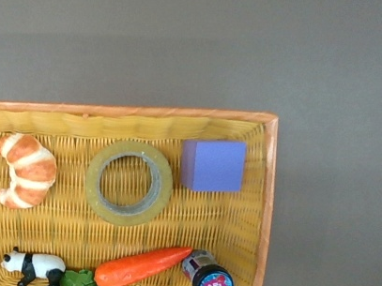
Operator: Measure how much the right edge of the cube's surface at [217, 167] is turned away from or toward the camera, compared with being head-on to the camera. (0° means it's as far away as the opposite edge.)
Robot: 19° away
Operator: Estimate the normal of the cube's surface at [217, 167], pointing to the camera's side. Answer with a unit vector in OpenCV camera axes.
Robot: (0.27, 0.04, -0.96)
